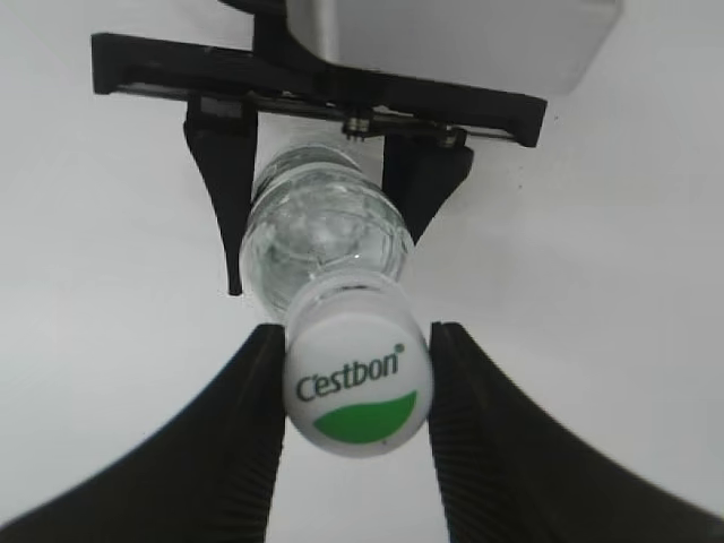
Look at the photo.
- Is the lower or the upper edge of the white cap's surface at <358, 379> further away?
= Lower.
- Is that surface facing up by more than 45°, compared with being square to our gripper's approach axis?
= No.
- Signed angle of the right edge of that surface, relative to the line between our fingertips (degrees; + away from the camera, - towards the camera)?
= 0
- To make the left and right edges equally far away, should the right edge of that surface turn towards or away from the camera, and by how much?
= Turn it 1° towards the camera.
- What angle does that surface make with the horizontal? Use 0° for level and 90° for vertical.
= 15°.
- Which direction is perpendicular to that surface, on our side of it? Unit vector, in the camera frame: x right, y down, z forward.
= (0.02, 0.11, -0.99)
